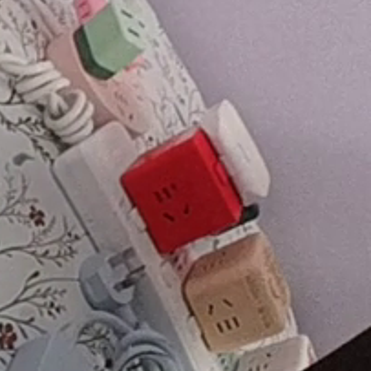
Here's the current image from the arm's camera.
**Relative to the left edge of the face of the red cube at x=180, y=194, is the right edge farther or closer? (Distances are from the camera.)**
closer

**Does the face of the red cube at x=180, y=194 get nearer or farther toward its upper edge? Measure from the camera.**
nearer

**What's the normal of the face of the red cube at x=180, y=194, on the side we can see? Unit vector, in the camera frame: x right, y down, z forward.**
x=-0.21, y=0.27, z=-0.94

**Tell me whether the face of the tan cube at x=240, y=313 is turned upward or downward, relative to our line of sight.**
downward

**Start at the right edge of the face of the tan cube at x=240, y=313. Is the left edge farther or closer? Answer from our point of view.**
farther

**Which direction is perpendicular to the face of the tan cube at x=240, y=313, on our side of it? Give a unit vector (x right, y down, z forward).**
x=-0.23, y=0.28, z=-0.93

